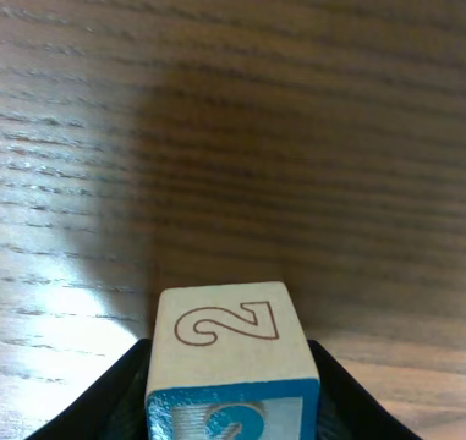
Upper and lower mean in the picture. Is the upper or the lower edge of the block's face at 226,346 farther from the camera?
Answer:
Upper.
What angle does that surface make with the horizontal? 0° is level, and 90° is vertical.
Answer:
79°.
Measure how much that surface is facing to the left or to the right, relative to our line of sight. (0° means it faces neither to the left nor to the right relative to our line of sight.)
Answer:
Left by 2°.
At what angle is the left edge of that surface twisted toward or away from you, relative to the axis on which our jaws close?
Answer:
Away by 2°.
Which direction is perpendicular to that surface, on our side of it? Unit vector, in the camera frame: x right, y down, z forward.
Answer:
(-0.02, -0.83, -0.56)
